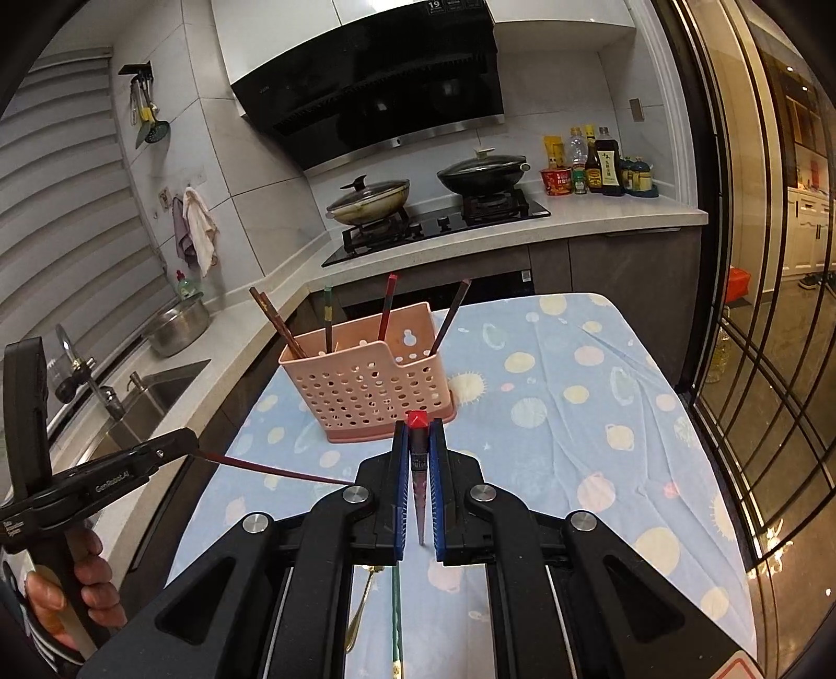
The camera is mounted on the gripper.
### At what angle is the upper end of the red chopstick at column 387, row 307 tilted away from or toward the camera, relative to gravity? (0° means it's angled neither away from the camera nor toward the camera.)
16° toward

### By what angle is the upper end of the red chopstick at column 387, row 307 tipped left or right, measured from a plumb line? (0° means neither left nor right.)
25° right

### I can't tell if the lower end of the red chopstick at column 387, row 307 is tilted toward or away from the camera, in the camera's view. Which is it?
away

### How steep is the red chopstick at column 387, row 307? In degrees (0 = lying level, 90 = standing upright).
62°

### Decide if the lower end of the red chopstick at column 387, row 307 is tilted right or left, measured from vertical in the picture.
left

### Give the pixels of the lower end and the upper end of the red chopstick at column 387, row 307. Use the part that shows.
column 381, row 340 and column 393, row 273

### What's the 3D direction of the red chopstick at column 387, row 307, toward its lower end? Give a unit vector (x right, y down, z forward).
(-0.20, 0.73, 0.65)

